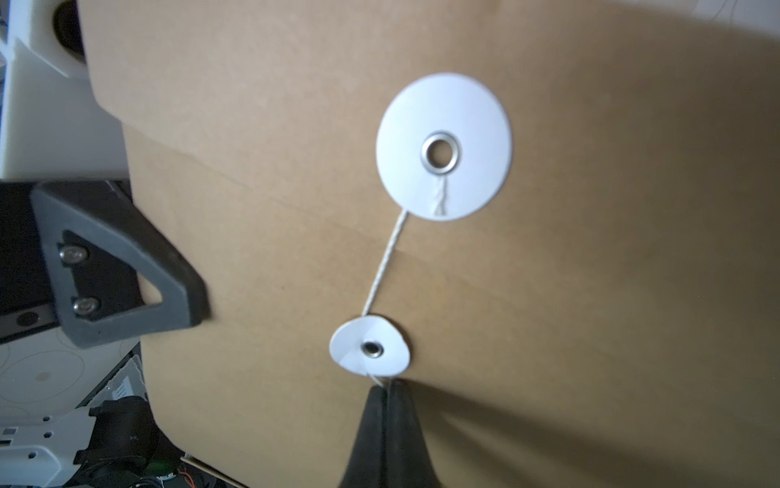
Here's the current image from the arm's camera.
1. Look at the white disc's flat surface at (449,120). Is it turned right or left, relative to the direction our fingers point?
Left
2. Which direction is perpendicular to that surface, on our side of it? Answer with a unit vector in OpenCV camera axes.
x=-0.28, y=0.37, z=-0.89
